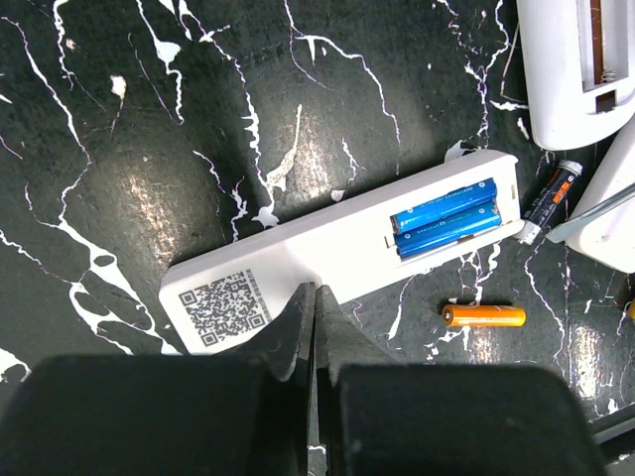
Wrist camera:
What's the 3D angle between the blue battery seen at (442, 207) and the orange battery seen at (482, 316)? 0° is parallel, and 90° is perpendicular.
26 degrees
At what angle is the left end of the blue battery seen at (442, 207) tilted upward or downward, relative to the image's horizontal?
21 degrees down
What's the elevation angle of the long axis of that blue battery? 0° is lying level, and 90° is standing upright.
4 degrees
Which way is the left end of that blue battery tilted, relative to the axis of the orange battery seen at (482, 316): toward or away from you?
Away
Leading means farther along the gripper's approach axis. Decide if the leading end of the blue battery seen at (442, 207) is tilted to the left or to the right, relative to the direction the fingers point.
Right
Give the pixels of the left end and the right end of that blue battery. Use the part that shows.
(391, 226) and (496, 186)
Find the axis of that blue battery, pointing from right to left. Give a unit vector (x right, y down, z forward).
[-0.93, 0.36, -0.04]
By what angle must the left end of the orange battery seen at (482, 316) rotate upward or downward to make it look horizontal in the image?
Turn it 1 degree down
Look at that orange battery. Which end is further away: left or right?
Right
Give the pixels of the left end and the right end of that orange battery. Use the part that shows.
(442, 315) and (525, 316)
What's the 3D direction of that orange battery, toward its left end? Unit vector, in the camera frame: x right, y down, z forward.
[-0.98, -0.06, -0.20]
